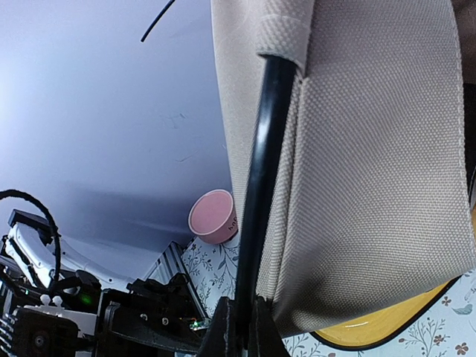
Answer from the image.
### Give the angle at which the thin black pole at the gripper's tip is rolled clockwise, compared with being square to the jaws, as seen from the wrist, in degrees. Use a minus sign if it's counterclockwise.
8

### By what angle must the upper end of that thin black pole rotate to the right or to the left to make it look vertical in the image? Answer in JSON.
{"turn": "left", "degrees": 9}

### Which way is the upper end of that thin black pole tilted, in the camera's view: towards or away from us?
towards

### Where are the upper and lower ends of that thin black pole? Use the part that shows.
(279, 57) and (235, 341)

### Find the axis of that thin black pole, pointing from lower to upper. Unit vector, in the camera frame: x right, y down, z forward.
(0.11, -0.94, -0.33)

